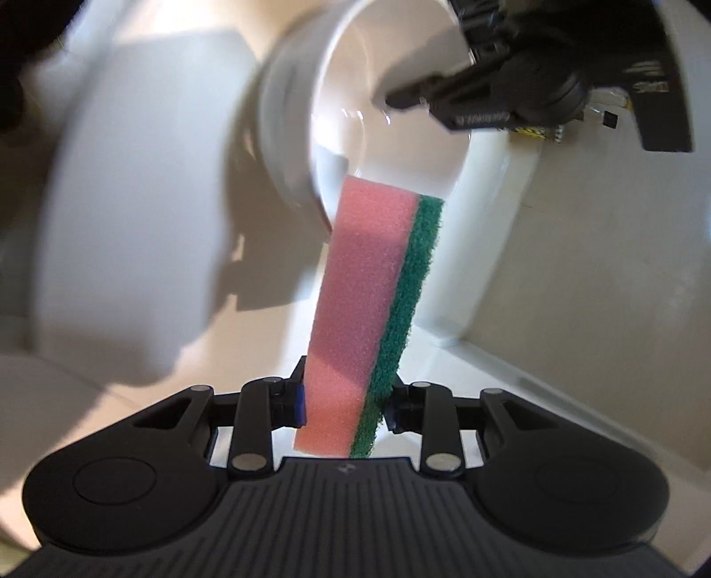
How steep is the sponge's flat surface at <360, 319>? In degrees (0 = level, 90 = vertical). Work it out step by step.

Normal (right, down, forward): (-0.07, 0.16, -0.98)
Up: (0.74, 0.40, -0.55)
Result: 57°.

